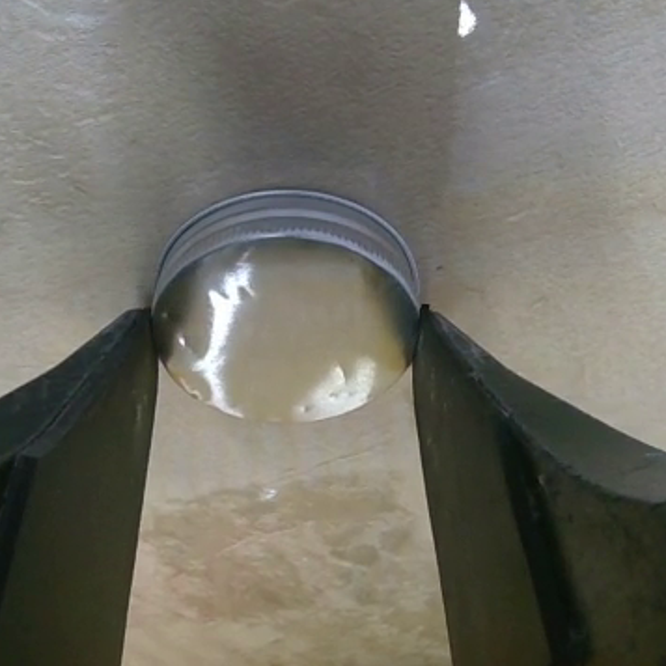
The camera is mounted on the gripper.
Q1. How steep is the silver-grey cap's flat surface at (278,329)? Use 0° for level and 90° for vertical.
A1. 4 degrees

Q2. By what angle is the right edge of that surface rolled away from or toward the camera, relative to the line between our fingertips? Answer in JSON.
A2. {"direction": "none", "degrees": 0}

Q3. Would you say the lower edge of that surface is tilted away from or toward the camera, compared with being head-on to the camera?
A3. away

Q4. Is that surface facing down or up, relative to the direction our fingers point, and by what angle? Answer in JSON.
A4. {"direction": "up", "degrees": 15}

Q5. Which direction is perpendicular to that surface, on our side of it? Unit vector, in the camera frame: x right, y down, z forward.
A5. [0.05, 0.68, -0.74]

